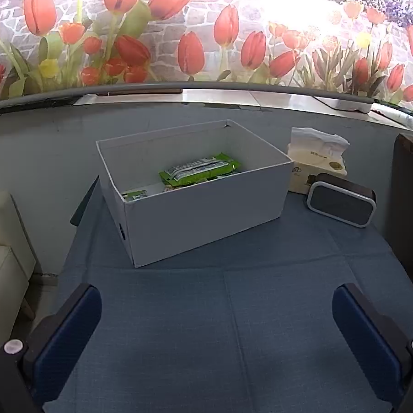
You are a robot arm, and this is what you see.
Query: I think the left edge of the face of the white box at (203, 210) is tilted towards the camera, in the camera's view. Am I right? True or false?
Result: true
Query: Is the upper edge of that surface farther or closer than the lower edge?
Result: closer
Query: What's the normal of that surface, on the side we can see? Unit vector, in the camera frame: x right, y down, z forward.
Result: (0.49, 0.54, -0.68)
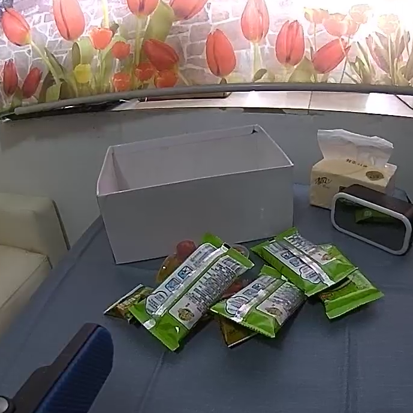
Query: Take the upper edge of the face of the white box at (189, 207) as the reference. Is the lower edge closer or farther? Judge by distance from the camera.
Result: farther
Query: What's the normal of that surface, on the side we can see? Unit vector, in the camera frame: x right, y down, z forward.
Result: (0.15, 0.48, -0.87)
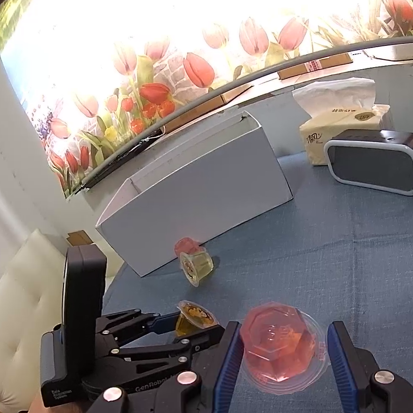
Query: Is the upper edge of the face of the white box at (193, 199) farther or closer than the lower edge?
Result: closer
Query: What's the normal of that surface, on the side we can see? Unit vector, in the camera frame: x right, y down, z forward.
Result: (0.00, 0.45, -0.89)
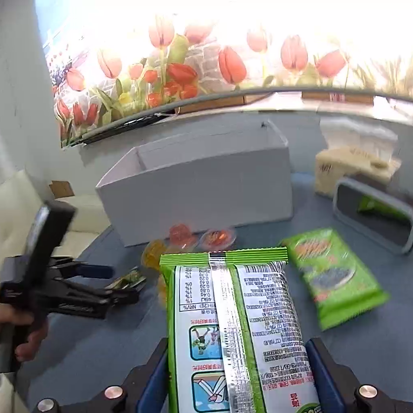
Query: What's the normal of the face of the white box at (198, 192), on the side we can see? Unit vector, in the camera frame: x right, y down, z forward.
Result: (-0.05, 0.50, -0.86)
